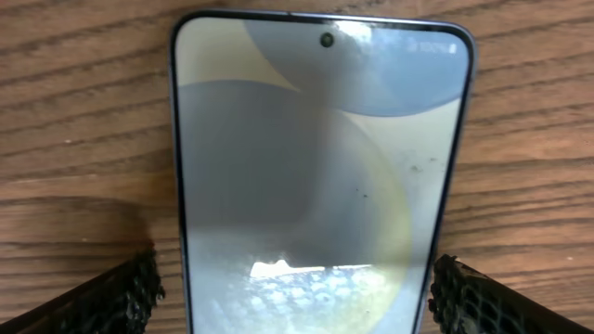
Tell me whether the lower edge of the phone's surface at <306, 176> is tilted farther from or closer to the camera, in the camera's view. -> Farther
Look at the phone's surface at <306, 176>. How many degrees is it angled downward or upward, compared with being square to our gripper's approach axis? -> Up by 9 degrees
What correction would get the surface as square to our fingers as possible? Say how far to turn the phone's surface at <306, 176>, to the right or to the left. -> Turn it left by 3 degrees
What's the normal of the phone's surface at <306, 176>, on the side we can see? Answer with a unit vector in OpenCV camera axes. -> [0.04, 0.29, -0.96]
